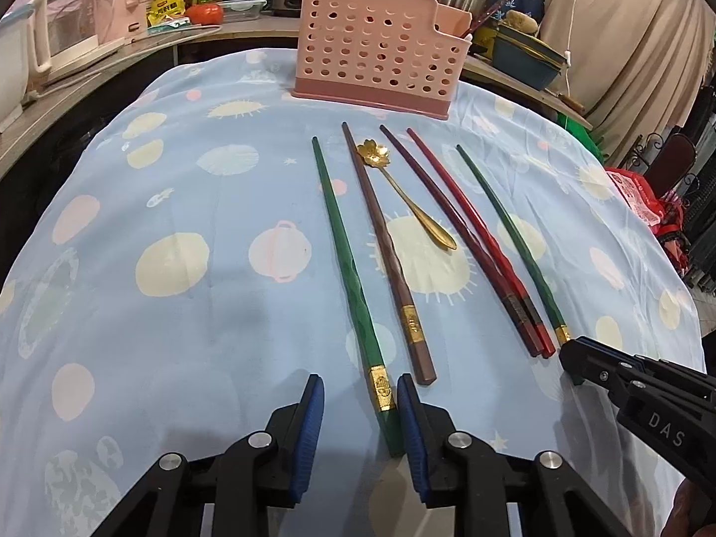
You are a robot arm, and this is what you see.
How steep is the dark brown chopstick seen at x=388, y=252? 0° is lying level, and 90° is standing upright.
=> 0°
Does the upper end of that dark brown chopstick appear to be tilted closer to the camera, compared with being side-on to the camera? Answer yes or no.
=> no
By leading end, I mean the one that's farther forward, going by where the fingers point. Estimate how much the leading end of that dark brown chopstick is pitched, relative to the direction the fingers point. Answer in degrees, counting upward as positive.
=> 45
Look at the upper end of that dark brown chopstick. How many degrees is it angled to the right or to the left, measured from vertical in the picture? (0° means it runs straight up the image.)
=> to the left by 18°
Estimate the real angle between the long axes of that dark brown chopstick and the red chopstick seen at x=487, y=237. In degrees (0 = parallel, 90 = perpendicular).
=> 5°
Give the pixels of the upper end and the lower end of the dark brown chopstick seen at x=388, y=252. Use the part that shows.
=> x=343, y=122 and x=428, y=384
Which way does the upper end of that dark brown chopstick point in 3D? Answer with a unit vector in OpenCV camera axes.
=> [-0.19, -0.79, 0.58]
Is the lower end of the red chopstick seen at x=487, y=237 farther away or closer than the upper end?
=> closer
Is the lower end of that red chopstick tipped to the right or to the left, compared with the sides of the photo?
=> to the right
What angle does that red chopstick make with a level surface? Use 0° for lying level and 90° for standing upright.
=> 0°
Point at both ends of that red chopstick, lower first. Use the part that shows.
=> x=552, y=355 and x=407, y=129
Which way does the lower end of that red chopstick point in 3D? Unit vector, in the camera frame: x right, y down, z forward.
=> [0.27, 0.78, -0.56]
